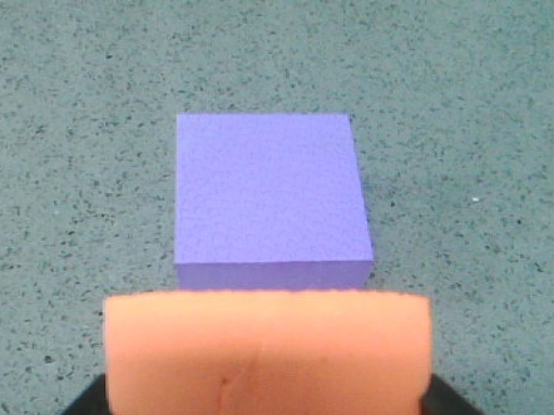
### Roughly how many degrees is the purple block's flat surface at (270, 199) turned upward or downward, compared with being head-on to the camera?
38 deg up

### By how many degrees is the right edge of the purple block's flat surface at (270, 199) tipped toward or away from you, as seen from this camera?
3 deg away

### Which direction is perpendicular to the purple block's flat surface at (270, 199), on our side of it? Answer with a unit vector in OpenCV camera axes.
x=0.05, y=-0.61, z=-0.79

